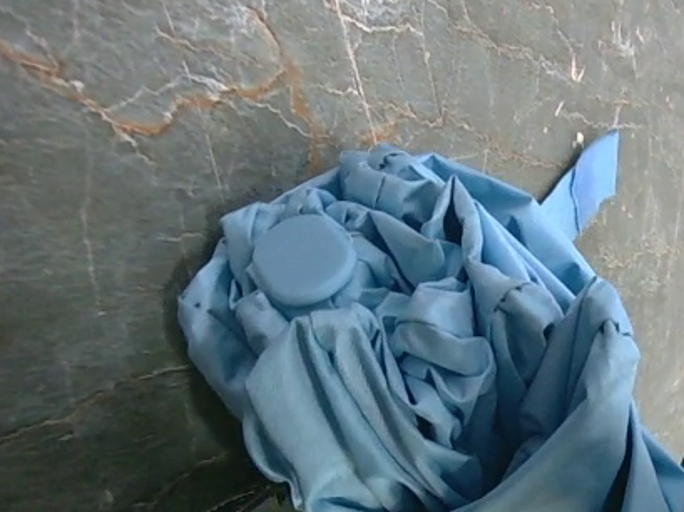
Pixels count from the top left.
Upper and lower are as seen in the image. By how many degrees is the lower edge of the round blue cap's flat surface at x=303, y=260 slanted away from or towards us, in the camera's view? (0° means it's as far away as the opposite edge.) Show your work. Normal (right, down, forward): [-0.21, -0.51, -0.83]
Result: 32° towards
